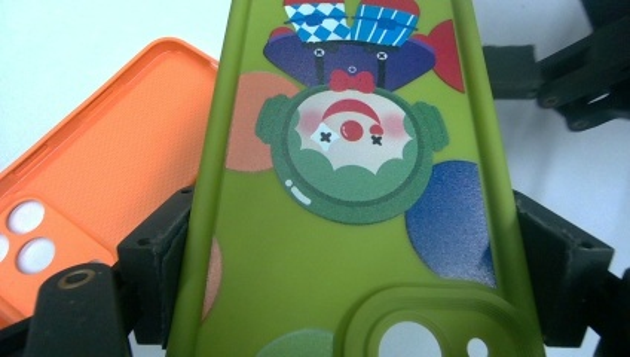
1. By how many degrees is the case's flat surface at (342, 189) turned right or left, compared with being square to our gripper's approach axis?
0°
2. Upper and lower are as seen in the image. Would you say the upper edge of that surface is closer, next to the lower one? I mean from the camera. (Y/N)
N
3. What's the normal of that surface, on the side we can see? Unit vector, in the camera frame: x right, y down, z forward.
[0.01, -0.33, -0.94]
